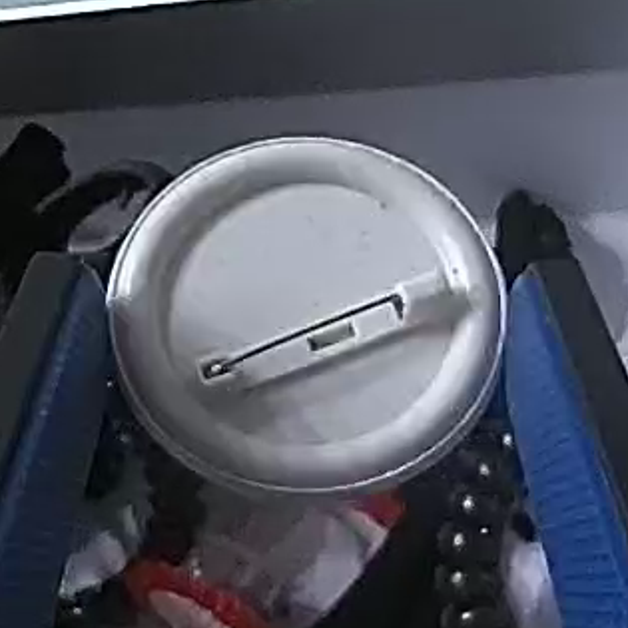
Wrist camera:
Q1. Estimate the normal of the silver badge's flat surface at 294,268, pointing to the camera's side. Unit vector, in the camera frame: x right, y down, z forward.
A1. [-0.03, -0.24, -0.97]

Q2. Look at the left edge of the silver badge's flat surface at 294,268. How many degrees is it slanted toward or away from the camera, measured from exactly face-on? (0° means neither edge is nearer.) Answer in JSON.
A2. {"direction": "away", "degrees": 3}

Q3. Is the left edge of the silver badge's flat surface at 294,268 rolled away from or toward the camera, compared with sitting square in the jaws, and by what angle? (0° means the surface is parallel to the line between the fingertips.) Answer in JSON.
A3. {"direction": "away", "degrees": 2}

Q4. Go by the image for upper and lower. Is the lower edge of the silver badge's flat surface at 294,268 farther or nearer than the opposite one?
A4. Nearer

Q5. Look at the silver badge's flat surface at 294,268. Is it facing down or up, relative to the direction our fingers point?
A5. Up

